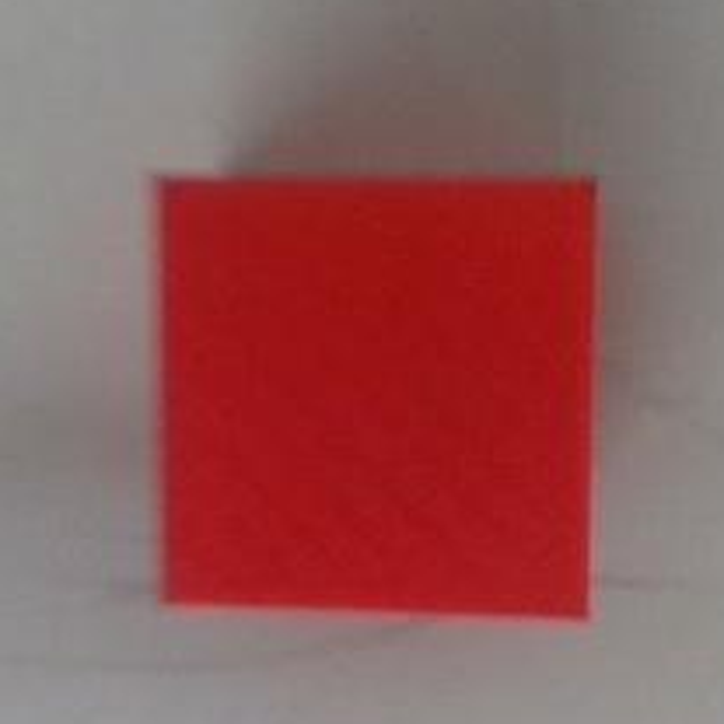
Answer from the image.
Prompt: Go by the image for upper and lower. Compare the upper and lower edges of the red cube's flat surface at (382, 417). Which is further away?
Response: the lower edge

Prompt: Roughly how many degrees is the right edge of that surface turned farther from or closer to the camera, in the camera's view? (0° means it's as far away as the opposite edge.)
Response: 1° closer to the camera

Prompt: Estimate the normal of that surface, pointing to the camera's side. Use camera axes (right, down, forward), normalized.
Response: (-0.03, 0.21, -0.98)

